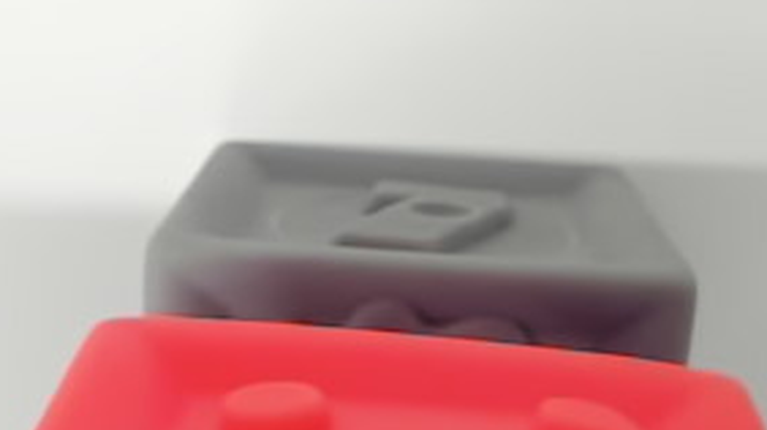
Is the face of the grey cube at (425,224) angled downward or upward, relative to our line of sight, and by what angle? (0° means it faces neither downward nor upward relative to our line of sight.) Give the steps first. Normal (right, down, forward): x=0.10, y=-0.97, z=-0.24
Result: upward by 76 deg
